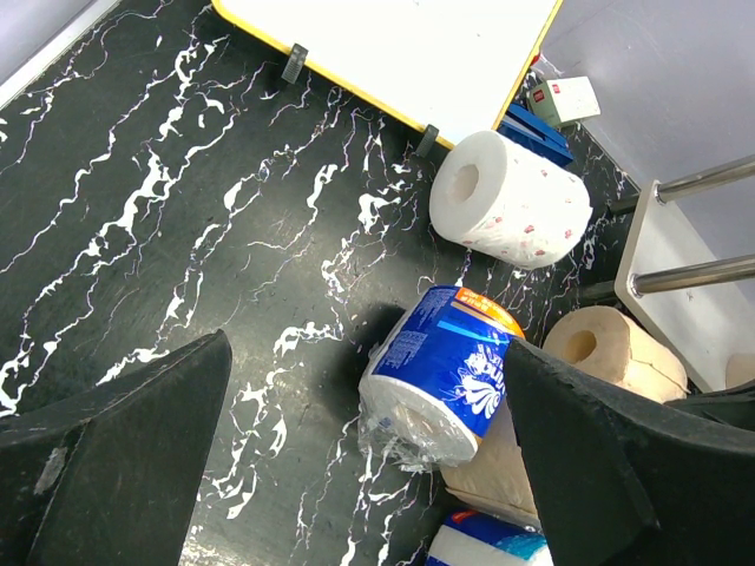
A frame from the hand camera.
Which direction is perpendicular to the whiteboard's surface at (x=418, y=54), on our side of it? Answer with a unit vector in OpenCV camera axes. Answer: [0.38, 0.35, -0.86]
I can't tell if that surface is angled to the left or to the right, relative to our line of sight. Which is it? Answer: right
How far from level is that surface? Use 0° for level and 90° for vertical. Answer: 31°
